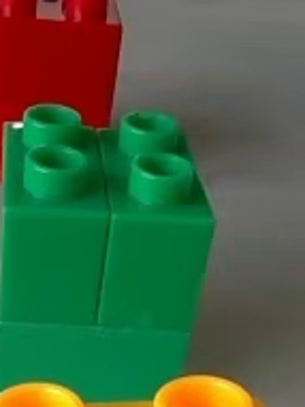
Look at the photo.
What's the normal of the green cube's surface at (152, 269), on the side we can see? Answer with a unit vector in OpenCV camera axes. x=0.11, y=0.50, z=-0.86
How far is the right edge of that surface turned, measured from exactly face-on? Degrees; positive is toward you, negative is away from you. -7
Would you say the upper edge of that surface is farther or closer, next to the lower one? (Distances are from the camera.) Closer.
